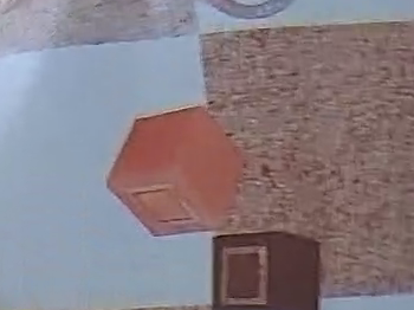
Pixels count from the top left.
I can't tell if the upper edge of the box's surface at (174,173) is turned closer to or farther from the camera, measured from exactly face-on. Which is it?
Farther
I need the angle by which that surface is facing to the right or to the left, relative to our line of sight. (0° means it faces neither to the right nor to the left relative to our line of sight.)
6 degrees left
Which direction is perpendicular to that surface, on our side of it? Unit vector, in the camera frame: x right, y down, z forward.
(-0.05, -0.19, -0.98)
